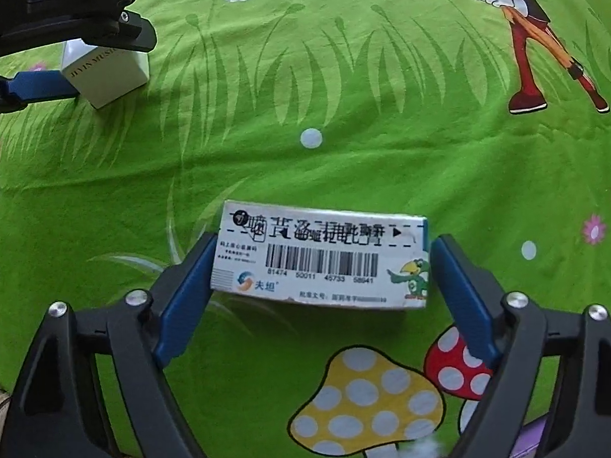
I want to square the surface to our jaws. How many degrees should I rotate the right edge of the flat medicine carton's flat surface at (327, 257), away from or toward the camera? Turn it 1 deg toward the camera
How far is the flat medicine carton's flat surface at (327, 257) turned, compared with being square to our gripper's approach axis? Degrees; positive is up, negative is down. 40
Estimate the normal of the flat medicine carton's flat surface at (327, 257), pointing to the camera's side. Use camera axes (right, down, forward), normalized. [-0.06, -0.18, -0.98]
